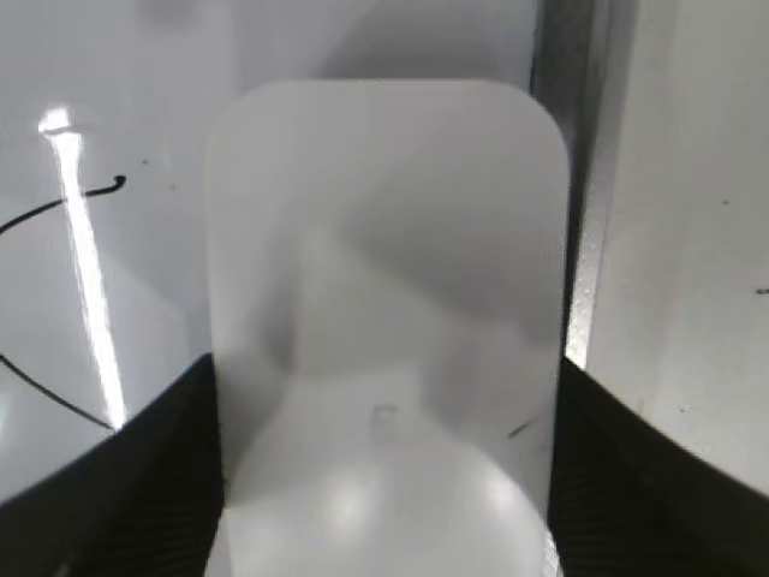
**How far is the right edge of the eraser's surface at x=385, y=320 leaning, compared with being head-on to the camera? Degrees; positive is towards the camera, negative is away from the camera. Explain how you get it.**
Normal (right, down, forward): x=-0.05, y=0.22, z=-0.97
Result: 3

